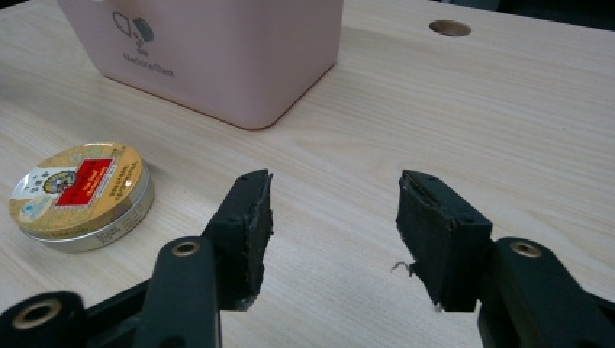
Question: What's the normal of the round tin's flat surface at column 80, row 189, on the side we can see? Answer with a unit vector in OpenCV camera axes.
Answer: x=0.00, y=-0.68, z=-0.73

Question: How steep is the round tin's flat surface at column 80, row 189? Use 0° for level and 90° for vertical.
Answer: 0 degrees

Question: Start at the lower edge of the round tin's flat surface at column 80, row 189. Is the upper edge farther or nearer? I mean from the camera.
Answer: farther

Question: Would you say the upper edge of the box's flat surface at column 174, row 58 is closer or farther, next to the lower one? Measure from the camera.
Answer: closer

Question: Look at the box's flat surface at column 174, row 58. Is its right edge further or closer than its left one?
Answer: closer

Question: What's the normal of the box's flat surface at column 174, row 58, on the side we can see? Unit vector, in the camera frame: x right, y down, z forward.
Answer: x=-0.48, y=0.66, z=-0.58

